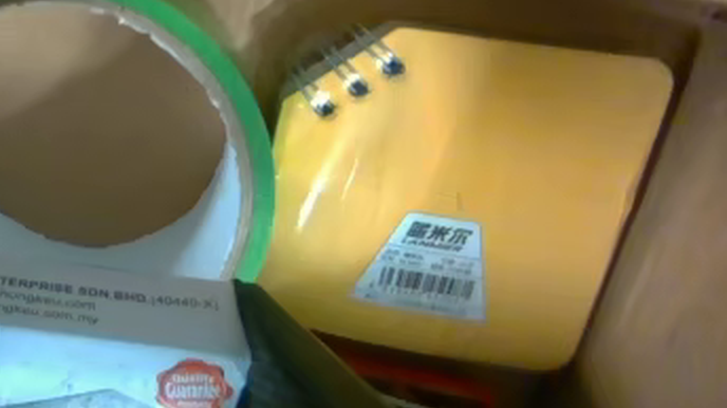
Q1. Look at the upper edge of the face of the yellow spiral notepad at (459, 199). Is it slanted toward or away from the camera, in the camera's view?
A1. toward the camera

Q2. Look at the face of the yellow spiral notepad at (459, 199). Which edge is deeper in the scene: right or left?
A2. the right edge

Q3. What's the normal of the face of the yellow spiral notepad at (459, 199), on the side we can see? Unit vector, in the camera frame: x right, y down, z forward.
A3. x=0.22, y=0.43, z=-0.87

